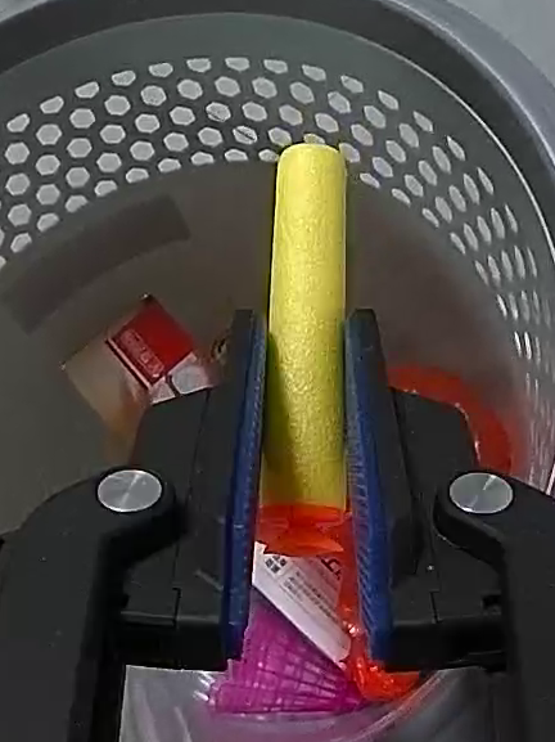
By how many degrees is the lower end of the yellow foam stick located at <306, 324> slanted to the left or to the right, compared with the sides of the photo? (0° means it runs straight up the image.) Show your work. Ends: lower <302, 506>; upper <309, 142>
Result: Left by 1 deg
